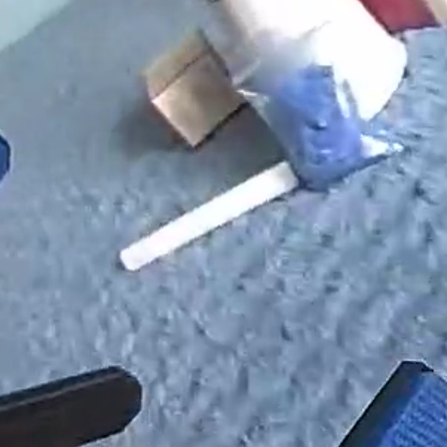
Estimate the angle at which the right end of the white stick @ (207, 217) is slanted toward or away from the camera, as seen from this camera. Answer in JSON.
{"direction": "toward", "degrees": 32}
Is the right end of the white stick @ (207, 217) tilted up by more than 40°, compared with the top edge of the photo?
no
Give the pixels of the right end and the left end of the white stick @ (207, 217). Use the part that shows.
(295, 173) and (121, 263)
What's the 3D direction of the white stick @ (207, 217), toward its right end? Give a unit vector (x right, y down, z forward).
[0.77, -0.37, -0.51]
